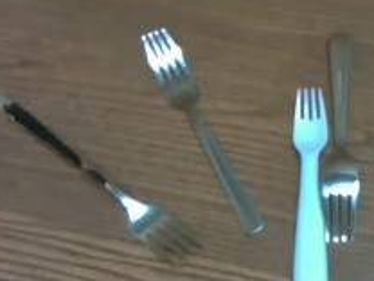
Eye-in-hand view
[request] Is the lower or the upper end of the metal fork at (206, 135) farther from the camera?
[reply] The upper end
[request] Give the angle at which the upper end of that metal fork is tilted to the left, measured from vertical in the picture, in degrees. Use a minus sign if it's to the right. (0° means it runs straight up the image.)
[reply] 28
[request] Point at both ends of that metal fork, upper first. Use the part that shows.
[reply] (151, 31) and (257, 232)
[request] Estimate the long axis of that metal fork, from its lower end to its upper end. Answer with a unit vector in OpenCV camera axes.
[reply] [-0.36, -0.76, 0.55]
